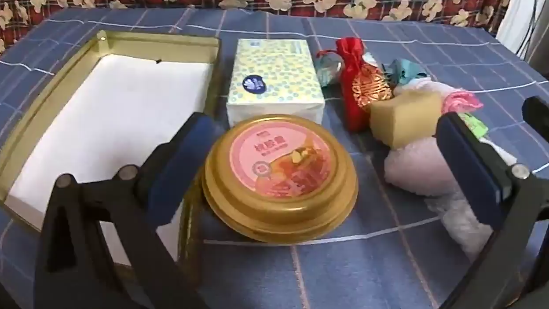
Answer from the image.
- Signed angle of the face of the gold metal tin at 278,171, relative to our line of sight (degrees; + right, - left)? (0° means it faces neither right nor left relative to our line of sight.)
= 3
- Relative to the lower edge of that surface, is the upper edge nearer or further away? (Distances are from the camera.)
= further away
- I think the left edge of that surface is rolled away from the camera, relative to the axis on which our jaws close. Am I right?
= nope
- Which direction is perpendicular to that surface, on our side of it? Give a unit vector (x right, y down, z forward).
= [0.04, -0.64, -0.77]
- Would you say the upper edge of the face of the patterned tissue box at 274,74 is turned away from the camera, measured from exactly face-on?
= yep
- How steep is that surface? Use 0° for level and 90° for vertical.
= 3 degrees
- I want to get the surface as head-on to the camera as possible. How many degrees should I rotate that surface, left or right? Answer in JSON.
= {"turn": "left", "degrees": 4}
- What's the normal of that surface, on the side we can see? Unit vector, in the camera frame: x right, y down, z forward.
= [0.02, -0.60, -0.80]
